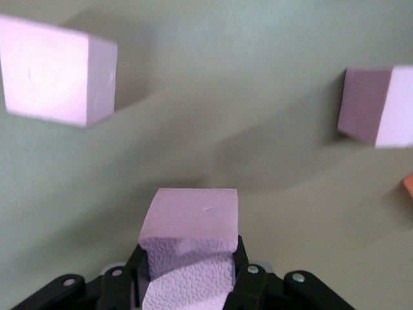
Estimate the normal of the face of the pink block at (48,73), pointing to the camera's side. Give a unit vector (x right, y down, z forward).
(-0.01, 0.33, -0.95)

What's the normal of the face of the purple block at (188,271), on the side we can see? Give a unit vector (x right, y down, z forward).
(-0.06, 0.20, -0.98)

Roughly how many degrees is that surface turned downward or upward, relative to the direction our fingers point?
downward by 5°

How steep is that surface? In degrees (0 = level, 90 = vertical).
9°

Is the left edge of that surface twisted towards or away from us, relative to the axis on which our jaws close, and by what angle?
away from us by 4°

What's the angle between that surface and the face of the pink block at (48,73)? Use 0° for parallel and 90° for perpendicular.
8°

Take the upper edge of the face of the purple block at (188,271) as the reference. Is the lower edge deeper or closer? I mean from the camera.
deeper

